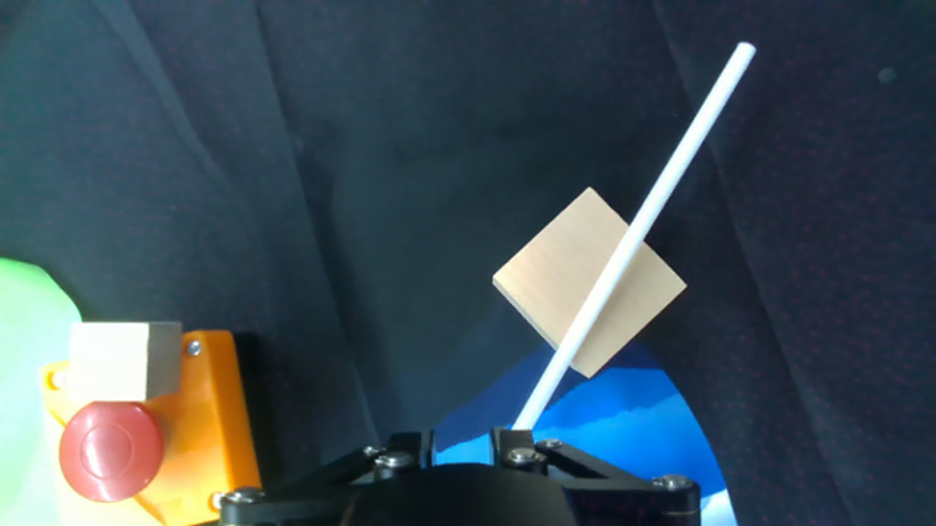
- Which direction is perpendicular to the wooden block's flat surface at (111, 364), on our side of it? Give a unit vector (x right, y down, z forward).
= (0.00, -0.07, -1.00)
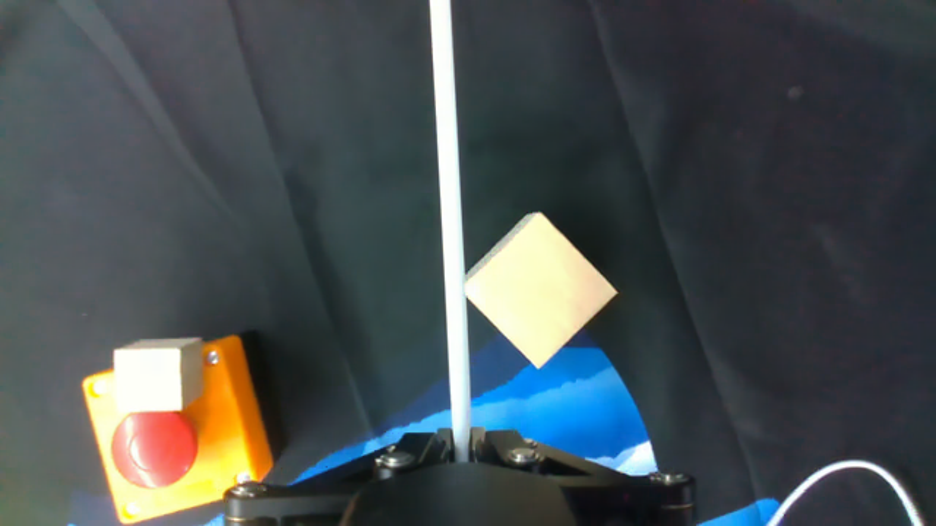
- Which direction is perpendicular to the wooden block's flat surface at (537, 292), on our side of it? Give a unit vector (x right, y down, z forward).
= (0.03, 0.05, -1.00)
